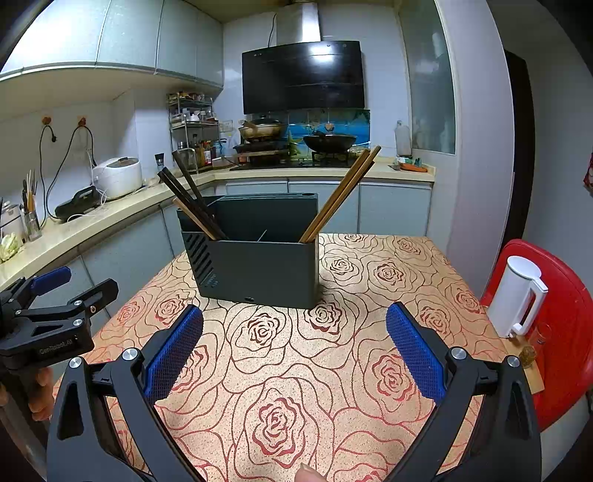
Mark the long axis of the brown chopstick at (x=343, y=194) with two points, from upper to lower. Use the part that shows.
(x=380, y=146) and (x=306, y=243)
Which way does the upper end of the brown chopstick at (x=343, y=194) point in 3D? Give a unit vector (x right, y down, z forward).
x=0.53, y=-0.71, z=-0.47
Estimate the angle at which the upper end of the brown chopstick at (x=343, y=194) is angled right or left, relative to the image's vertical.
right by 37 deg
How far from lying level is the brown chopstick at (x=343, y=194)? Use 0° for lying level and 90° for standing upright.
54 deg
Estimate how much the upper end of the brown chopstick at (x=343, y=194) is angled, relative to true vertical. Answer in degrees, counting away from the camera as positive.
-1
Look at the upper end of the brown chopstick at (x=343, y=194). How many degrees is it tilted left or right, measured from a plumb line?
right by 36 deg
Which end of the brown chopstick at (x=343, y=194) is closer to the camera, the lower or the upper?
the upper end
